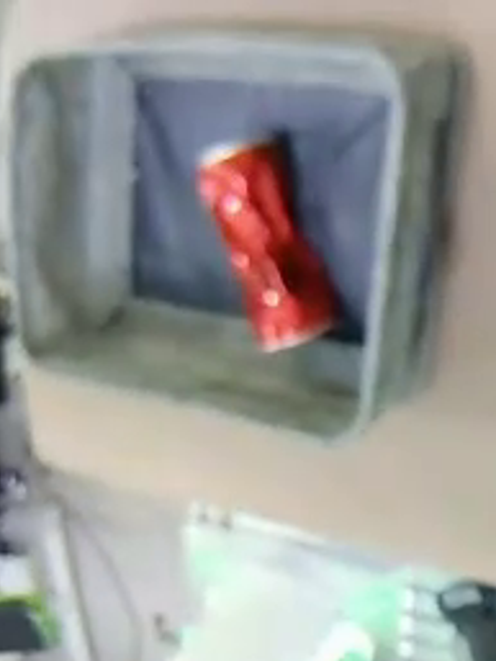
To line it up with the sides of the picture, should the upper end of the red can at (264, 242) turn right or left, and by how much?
Turn it 20 degrees right
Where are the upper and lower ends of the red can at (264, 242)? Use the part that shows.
(229, 141) and (301, 343)
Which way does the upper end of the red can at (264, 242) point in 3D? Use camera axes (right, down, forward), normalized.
(-0.38, -0.91, -0.17)
